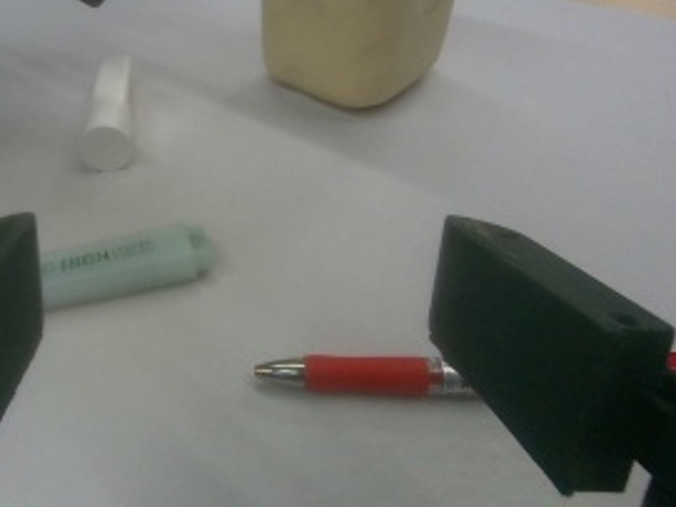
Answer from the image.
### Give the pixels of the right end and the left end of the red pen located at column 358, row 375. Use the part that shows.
column 471, row 379 and column 255, row 371

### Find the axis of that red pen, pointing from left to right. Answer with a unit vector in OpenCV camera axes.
[0.99, 0.00, 0.13]

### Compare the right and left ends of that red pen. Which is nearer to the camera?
the left end

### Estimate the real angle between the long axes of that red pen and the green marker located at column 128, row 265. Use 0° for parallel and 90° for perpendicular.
16°

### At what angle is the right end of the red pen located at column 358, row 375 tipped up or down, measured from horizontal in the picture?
2° down

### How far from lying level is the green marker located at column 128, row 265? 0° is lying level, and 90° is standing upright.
0°

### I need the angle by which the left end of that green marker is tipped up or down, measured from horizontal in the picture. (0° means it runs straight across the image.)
10° down

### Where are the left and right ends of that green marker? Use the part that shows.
column 39, row 281 and column 214, row 249

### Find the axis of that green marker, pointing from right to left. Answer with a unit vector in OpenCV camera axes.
[-0.93, 0.19, -0.32]

